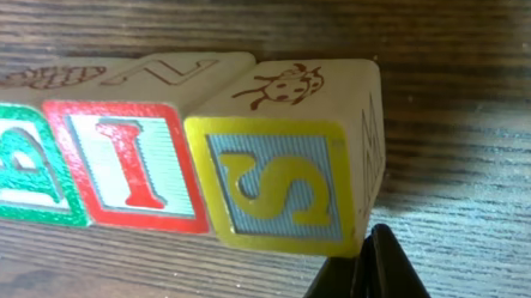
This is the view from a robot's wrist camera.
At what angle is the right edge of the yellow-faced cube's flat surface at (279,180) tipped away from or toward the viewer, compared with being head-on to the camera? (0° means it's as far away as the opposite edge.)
23 degrees toward.
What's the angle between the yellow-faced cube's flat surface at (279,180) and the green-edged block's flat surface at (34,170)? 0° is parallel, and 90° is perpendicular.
2 degrees.
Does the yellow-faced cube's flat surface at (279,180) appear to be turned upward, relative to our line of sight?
No.
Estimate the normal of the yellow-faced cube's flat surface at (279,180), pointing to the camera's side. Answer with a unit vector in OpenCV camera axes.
x=-0.36, y=0.47, z=-0.80
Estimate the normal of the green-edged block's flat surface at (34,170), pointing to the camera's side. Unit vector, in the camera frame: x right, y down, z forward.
x=-0.39, y=0.48, z=-0.79
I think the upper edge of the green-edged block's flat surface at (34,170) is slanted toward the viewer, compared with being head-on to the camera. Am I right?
Yes.
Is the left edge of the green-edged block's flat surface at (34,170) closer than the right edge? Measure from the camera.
No.
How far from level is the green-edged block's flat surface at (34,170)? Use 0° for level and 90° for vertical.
2 degrees.
